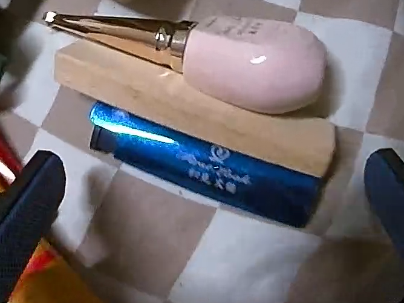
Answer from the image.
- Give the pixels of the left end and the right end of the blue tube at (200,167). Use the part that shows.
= (88,117) and (314,209)
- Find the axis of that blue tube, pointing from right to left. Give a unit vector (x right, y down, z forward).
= (-0.92, -0.37, 0.13)
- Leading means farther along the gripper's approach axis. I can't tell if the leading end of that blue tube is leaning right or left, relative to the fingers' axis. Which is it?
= Left.
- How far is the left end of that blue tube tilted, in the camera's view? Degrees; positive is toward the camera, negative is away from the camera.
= -8
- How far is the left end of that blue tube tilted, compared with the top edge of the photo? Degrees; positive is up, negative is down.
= 22
